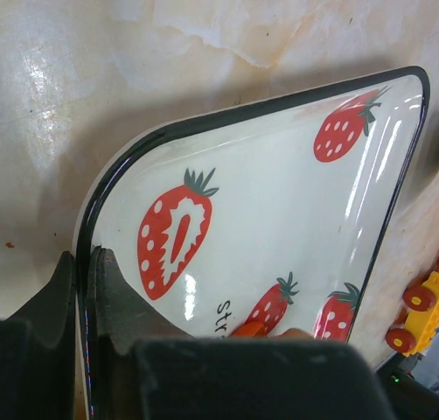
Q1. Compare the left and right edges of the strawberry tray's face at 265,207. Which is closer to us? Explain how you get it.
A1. Normal (right, down, forward): [0.73, 0.38, -0.57]
Result: Left

